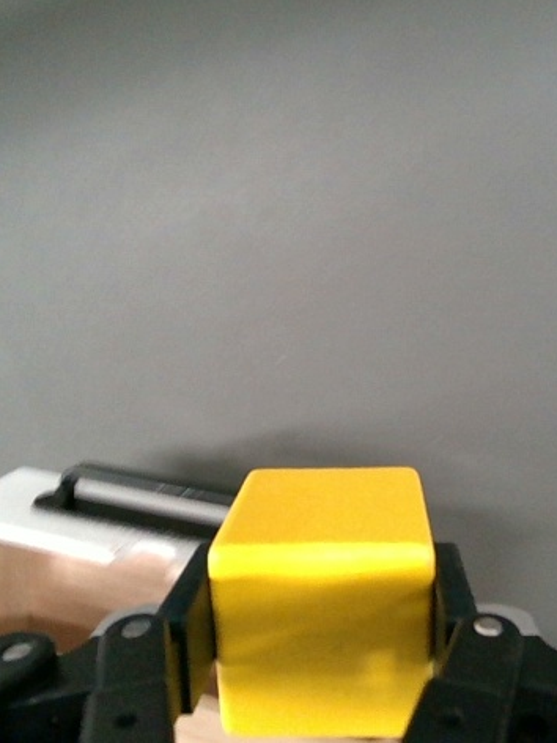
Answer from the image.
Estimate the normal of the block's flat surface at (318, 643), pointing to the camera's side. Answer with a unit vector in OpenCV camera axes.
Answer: (-0.12, 0.17, -0.98)
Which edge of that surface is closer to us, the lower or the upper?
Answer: Upper.
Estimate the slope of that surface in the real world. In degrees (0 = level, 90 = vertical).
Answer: 12°.
